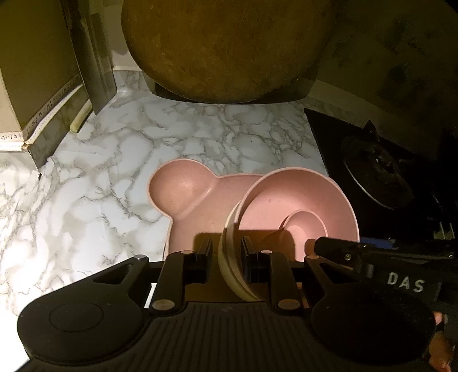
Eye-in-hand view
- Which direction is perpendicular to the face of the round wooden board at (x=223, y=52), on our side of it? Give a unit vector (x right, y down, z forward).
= (0.22, 0.83, -0.51)
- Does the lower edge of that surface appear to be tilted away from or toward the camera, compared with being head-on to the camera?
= Away from the camera
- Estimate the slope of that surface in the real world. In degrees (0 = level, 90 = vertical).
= 87°
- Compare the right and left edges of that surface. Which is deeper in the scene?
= The right edge
